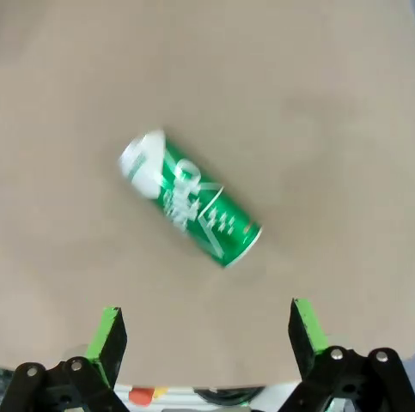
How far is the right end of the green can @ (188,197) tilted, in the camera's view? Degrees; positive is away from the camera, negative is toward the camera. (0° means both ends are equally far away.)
3
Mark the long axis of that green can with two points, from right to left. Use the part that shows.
(246,252) and (130,143)
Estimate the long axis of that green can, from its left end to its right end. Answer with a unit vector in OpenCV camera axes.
x=0.72, y=0.69, z=0.10
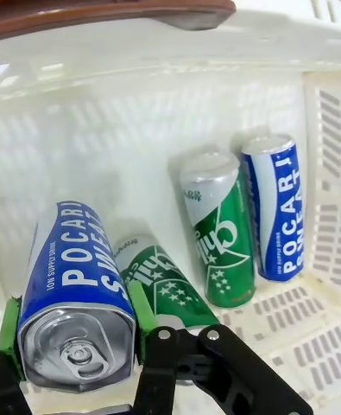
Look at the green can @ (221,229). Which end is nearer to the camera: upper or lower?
upper
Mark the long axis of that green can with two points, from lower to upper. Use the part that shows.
(232,307) and (203,152)
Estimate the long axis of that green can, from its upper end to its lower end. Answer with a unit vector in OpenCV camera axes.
x=0.25, y=0.90, z=0.35
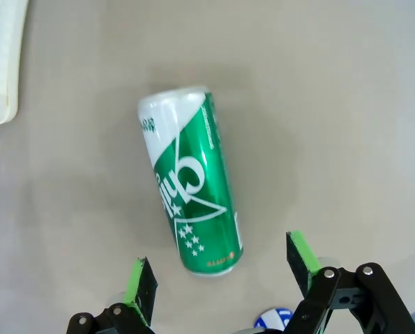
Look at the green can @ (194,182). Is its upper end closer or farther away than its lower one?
closer
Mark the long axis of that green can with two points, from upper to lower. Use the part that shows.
(171,89) and (217,275)
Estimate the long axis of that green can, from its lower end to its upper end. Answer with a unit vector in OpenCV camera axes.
x=-0.21, y=-0.94, z=-0.26
